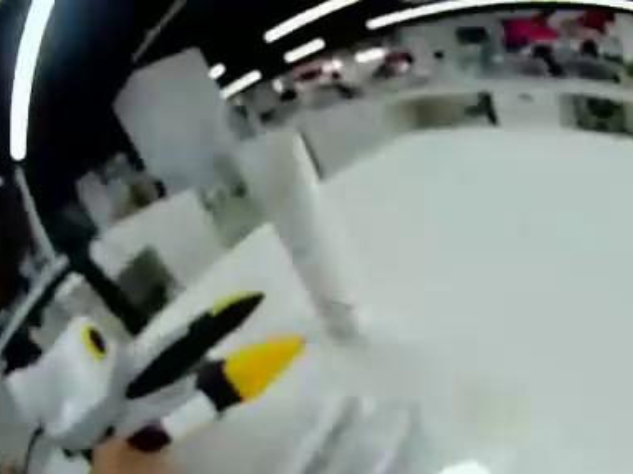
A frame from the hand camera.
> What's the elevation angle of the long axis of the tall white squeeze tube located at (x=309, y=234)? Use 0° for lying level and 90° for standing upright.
87°
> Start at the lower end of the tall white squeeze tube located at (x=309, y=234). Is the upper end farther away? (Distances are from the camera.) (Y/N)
N
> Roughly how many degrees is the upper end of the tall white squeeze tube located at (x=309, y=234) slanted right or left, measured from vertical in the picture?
Left by 22°
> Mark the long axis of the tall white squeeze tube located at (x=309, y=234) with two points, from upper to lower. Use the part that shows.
(x=269, y=132) and (x=350, y=338)
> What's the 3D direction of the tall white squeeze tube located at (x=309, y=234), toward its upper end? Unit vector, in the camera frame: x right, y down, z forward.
(-0.33, -0.86, -0.38)
